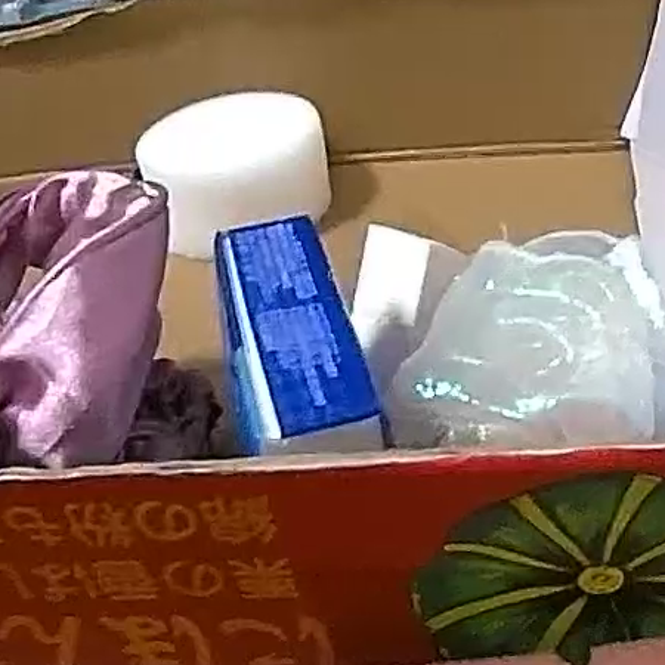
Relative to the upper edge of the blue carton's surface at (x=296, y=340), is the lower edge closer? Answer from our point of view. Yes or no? yes
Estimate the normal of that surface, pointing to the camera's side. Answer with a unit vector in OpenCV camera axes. x=-0.08, y=-0.81, z=-0.57
